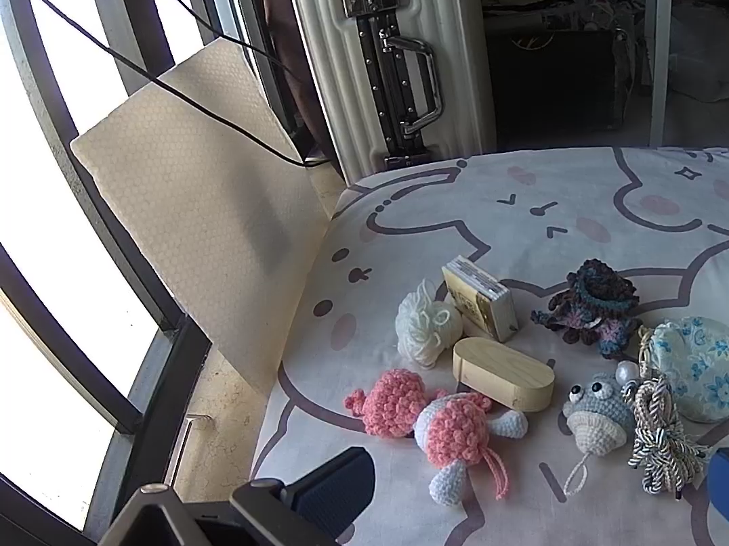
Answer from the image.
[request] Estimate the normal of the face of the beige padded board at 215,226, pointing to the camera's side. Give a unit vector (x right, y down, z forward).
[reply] (0.87, -0.20, -0.45)
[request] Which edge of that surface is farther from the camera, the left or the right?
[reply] The right edge.
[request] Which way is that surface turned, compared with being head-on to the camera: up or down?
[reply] Up.
